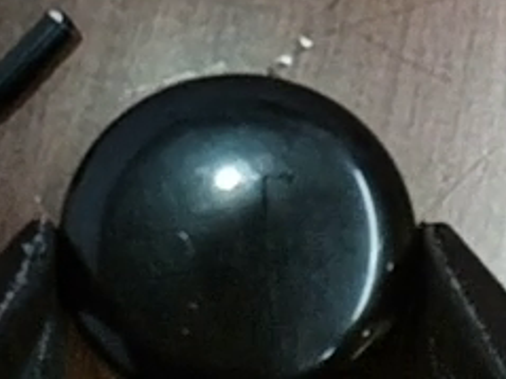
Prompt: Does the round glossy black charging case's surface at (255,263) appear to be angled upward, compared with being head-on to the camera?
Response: No.

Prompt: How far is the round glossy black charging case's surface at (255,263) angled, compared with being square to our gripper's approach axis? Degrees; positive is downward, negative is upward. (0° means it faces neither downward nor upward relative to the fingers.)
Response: -44

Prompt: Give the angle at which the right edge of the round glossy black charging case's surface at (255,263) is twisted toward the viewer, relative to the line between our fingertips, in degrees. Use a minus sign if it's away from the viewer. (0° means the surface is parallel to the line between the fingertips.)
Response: 2

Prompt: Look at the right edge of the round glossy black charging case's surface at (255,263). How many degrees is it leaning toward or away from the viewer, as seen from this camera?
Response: Toward the viewer by 1 deg.

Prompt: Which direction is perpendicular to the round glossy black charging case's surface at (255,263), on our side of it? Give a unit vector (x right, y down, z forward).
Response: (-0.01, 0.08, -1.00)

